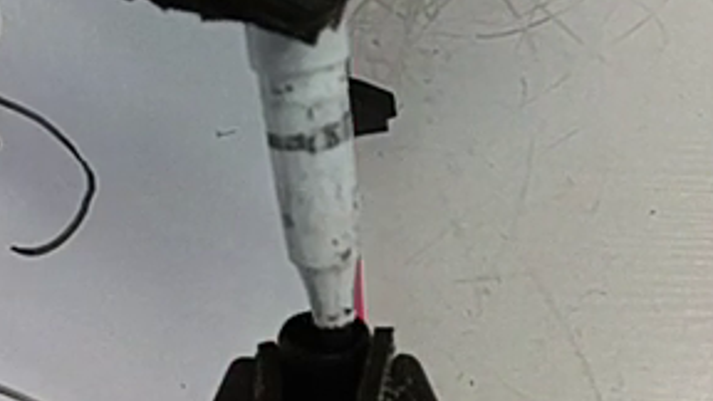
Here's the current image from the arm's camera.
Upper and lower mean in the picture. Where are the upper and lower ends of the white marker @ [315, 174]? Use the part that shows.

[295, 22] and [337, 326]

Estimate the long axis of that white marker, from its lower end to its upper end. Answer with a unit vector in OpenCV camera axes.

[-0.09, -0.84, -0.54]

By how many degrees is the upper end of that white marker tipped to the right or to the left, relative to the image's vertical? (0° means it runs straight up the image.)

8 degrees left.

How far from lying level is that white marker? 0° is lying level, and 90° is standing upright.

58 degrees.

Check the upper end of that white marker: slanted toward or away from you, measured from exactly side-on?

Toward.

